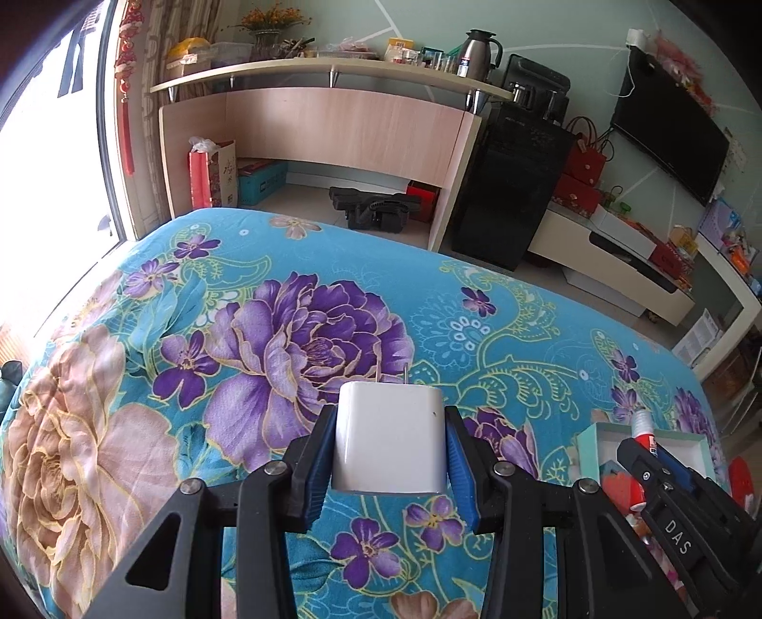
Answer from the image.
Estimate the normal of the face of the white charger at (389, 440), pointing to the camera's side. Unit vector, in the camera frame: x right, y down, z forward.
[0.05, -0.62, -0.78]
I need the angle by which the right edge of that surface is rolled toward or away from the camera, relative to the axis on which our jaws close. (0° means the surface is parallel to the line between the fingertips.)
away from the camera by 3°
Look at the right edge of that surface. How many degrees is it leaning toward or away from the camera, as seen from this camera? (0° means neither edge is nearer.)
away from the camera by 5°
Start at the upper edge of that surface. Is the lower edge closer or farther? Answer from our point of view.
closer
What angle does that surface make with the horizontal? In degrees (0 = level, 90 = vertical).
10°
